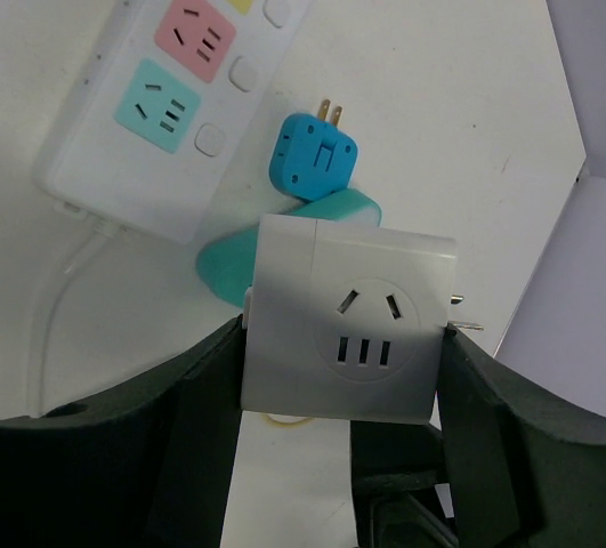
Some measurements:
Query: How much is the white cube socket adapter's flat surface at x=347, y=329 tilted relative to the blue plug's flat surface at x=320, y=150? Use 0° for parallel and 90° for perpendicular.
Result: 39°
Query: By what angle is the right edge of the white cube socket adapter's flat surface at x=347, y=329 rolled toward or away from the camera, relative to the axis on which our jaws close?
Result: away from the camera by 8°
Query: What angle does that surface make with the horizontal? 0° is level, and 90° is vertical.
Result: 41°
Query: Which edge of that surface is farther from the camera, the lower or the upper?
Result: the lower edge
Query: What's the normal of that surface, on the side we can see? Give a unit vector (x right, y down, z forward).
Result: [-0.01, 0.14, -0.99]
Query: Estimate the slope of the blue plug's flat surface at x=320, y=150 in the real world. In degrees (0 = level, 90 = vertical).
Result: 2°
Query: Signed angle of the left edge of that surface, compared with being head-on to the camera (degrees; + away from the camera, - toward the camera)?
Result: -39
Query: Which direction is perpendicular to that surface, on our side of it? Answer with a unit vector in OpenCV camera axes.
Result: [0.61, 0.28, -0.75]
